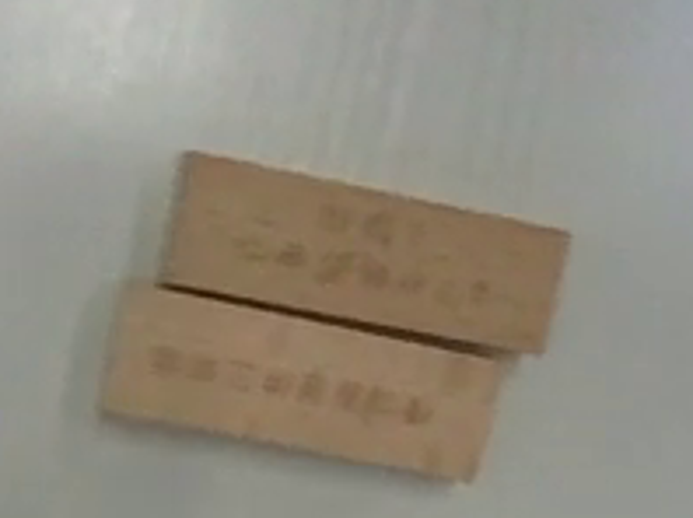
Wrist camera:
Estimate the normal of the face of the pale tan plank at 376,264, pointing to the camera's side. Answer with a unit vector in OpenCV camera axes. (0.17, 0.02, -0.99)
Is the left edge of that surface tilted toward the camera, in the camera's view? yes
